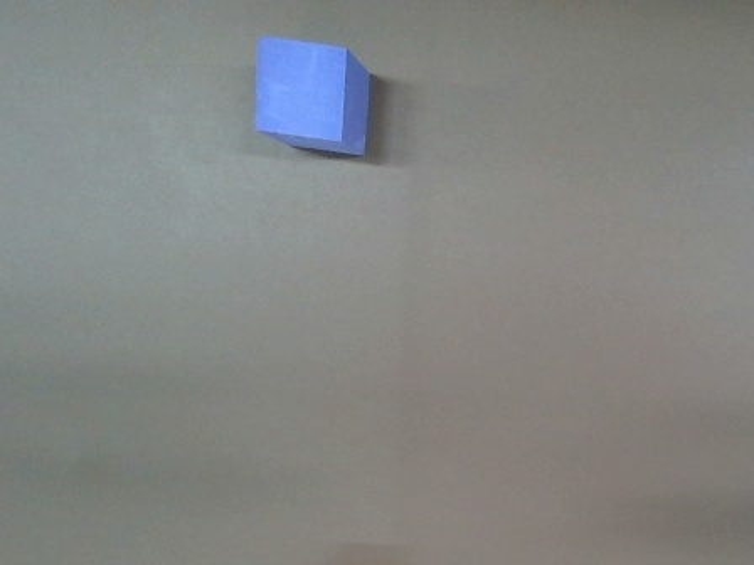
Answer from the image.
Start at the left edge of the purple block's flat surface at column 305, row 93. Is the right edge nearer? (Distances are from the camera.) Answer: Yes.
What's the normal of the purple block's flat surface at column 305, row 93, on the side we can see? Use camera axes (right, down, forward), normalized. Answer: x=-0.23, y=0.04, z=-0.97
